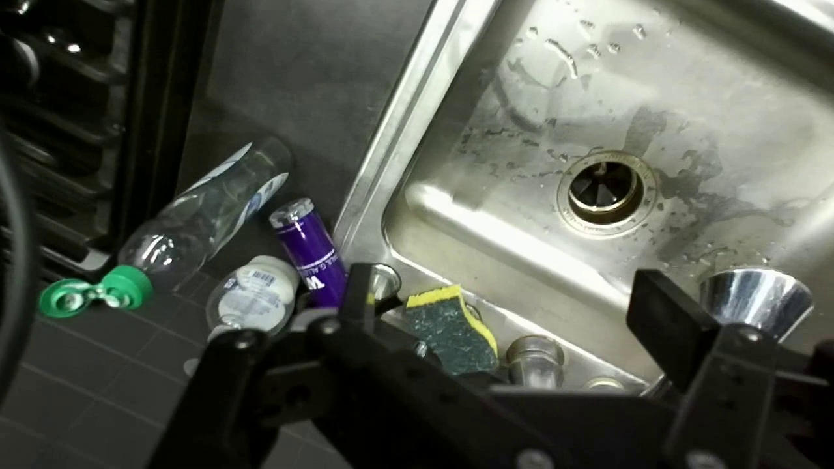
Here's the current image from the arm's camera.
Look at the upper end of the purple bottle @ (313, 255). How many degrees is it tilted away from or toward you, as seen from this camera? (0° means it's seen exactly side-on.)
14 degrees toward.

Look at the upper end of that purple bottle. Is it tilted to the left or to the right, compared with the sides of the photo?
Left.

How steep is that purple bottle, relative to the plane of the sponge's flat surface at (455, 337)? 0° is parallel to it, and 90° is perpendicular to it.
5 degrees.

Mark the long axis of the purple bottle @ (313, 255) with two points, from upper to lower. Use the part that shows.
(286, 204) and (339, 305)

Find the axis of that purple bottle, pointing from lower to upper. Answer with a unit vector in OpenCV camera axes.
x=-0.39, y=-0.87, z=-0.30

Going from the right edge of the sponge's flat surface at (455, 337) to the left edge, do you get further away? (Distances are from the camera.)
Yes.

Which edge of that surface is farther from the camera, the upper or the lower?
Lower.

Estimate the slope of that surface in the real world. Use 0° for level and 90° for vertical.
2 degrees.

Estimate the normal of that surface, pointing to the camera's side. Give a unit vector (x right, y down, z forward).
x=-0.19, y=0.48, z=-0.85

